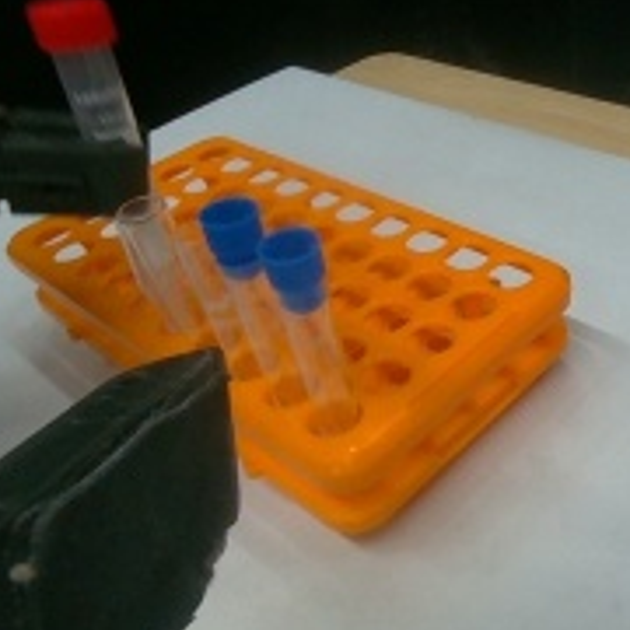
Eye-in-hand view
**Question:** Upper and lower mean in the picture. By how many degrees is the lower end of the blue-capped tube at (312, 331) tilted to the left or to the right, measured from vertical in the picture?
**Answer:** To the right by 17°.

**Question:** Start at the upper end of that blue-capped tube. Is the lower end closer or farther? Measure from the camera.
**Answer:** Farther.

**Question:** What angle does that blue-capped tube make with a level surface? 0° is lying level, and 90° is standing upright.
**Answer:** 85°.

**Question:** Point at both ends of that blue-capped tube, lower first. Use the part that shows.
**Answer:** (342, 431) and (281, 230)

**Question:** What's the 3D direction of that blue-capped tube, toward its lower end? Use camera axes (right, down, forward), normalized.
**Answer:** [0.21, 0.73, 0.65]

